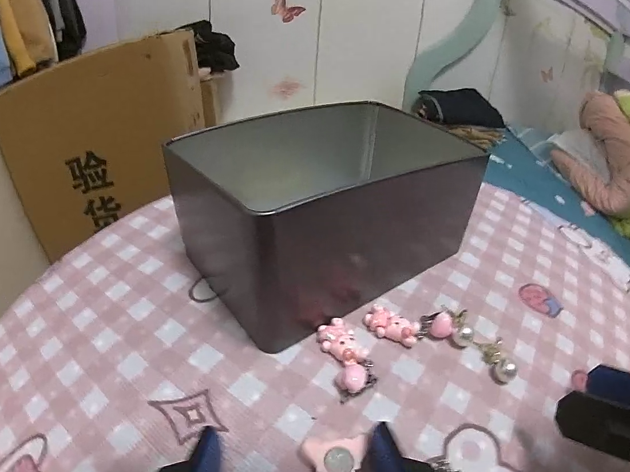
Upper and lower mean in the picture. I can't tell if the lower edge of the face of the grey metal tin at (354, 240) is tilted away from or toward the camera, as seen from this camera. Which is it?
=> Away
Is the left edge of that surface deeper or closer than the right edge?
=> Closer
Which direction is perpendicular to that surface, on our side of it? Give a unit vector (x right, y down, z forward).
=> x=0.61, y=0.48, z=-0.64
